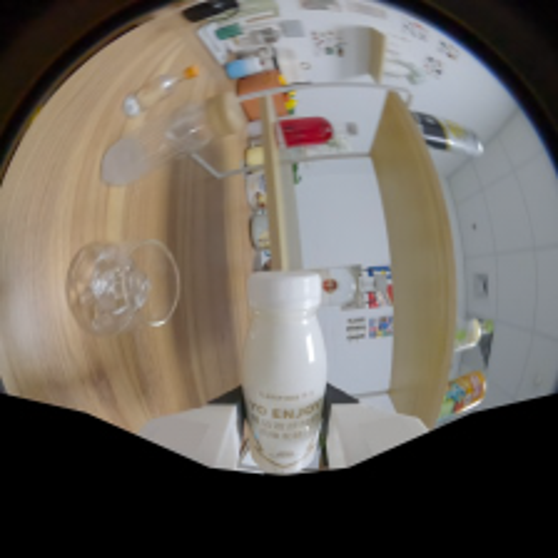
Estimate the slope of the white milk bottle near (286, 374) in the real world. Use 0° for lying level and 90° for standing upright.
5°
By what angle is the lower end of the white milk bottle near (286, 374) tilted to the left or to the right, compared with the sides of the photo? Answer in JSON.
{"direction": "left", "degrees": 1}
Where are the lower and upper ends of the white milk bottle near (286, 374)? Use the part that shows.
(284, 472) and (287, 272)
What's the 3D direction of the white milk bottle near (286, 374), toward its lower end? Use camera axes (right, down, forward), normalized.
(0.00, 1.00, 0.01)
